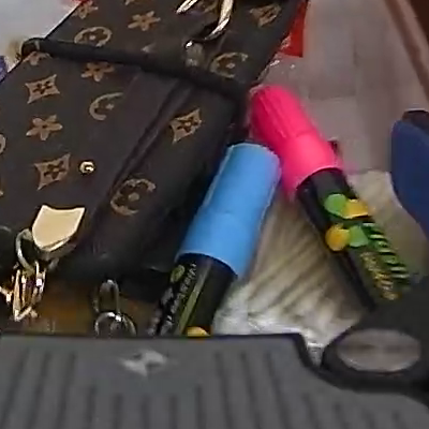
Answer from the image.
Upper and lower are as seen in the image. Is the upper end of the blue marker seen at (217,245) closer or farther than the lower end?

farther

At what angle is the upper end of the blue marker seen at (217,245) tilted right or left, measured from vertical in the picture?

25° right

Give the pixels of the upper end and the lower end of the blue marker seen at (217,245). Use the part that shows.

(263,146) and (170,342)

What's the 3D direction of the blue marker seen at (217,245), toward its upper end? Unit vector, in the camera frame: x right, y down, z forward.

(0.37, -0.78, 0.50)

